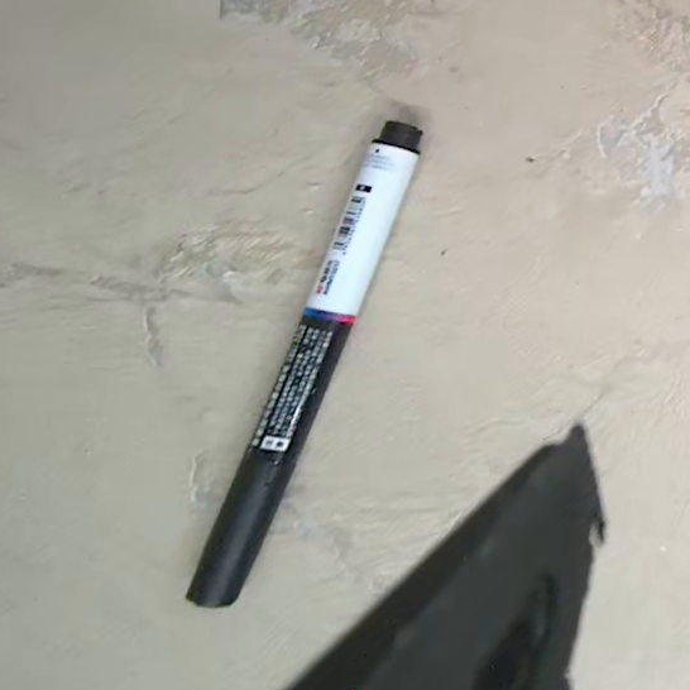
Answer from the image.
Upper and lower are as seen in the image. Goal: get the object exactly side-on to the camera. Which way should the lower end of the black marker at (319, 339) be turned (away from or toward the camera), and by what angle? turn it toward the camera by 3°
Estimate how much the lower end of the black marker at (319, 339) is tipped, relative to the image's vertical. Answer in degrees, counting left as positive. 22
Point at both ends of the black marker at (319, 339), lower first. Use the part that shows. (212, 606) and (406, 123)
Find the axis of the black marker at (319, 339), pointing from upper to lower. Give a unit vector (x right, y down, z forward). (-0.27, 0.96, 0.05)
